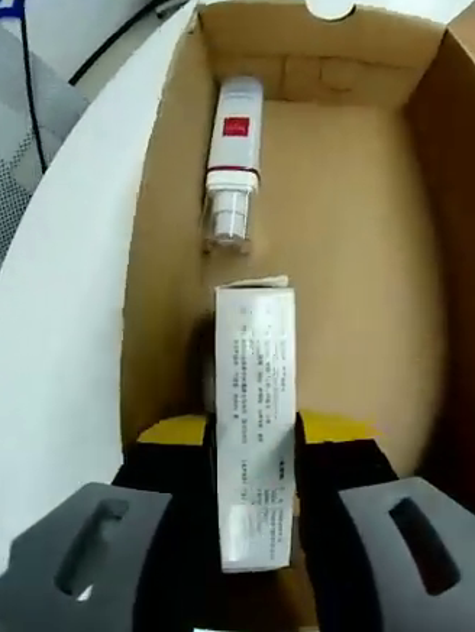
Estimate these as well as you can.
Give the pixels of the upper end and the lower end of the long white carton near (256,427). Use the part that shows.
(255,275) and (255,574)

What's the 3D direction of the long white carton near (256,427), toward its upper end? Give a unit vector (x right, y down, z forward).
(0.01, -0.99, 0.16)

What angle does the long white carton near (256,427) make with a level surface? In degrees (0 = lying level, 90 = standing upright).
4 degrees.

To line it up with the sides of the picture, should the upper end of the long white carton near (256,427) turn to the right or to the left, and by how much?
0 degrees.

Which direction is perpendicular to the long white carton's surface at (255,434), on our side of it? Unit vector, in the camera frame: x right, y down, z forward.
(0.04, -0.17, -0.98)

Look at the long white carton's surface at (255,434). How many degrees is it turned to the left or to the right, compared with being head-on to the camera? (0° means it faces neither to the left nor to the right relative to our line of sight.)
To the right by 6 degrees.

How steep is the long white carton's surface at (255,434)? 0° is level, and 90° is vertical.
10 degrees.

